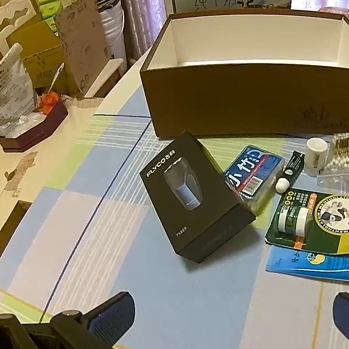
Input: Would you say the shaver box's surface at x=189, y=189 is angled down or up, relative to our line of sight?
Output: Up.
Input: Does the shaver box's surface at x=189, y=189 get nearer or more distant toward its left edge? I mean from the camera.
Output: More distant.
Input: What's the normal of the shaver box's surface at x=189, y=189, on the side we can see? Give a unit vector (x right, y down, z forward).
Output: x=-0.57, y=-0.44, z=-0.70
